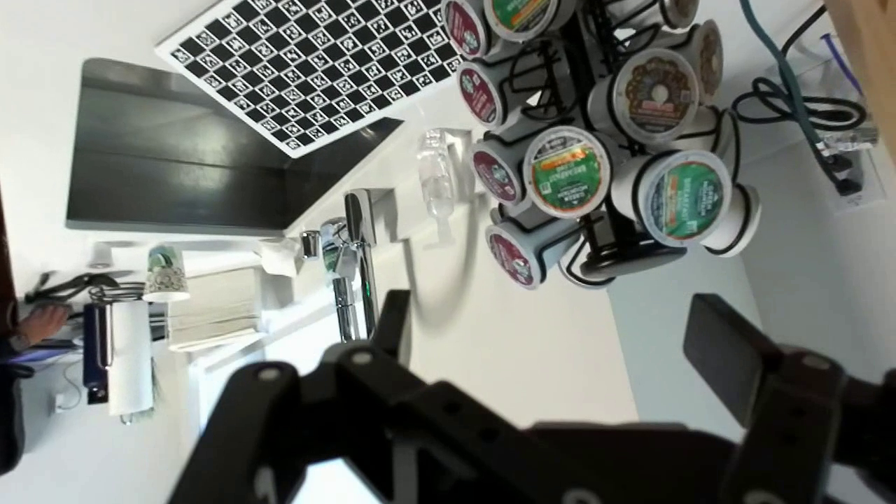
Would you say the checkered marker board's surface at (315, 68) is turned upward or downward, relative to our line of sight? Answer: Downward.
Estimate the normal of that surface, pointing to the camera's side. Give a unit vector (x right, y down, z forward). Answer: (0.01, 0.85, -0.52)
